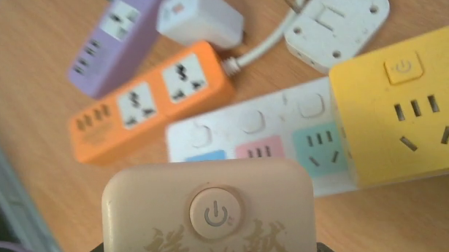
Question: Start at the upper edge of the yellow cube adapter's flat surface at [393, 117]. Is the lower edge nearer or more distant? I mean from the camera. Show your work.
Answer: Normal (right, down, forward): (-0.38, -0.23, -0.90)
Result: nearer

